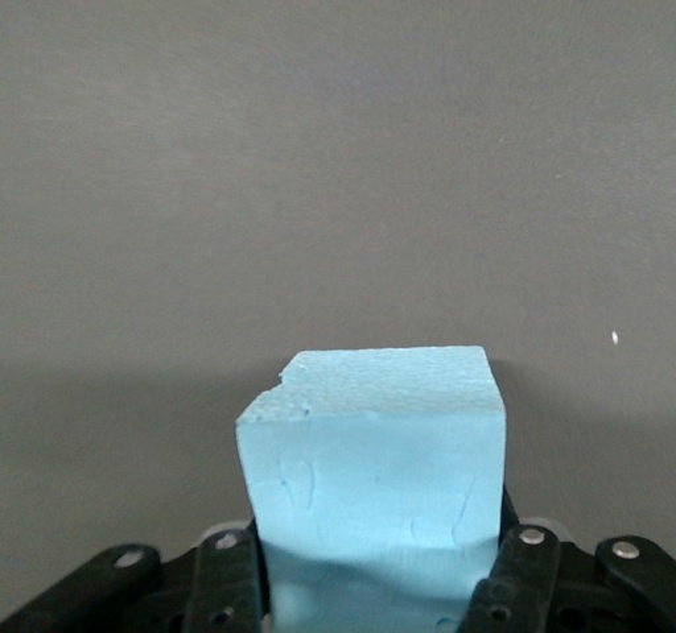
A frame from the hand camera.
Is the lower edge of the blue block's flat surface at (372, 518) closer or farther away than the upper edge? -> farther away
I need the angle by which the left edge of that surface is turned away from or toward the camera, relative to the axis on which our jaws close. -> toward by 2 degrees
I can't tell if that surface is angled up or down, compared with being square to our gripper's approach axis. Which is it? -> down
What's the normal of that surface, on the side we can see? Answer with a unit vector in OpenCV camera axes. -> (-0.13, 0.21, -0.97)
